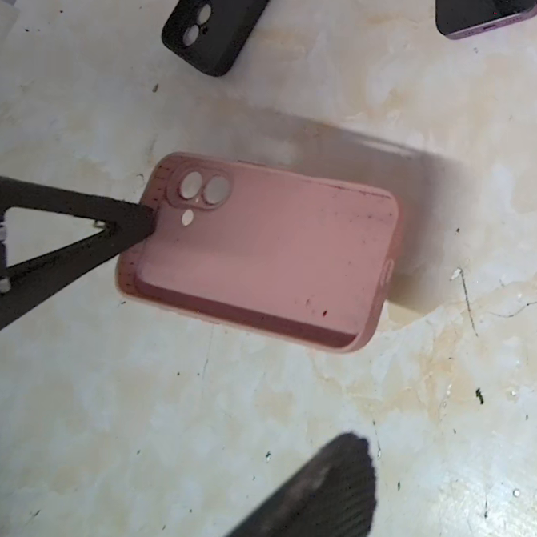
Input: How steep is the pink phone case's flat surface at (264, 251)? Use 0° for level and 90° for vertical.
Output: 10°
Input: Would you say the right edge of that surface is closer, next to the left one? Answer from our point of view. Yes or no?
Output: yes
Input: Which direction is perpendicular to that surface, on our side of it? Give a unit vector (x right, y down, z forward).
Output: (-0.66, -0.13, -0.74)
